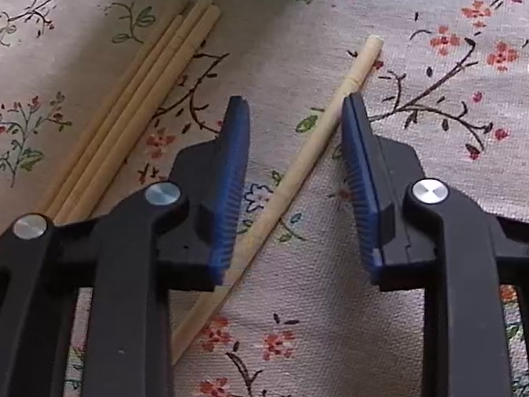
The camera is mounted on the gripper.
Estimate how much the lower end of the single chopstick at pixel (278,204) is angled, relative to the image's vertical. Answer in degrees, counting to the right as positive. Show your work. Ends: lower (168,361); upper (378,36)
Result: -33
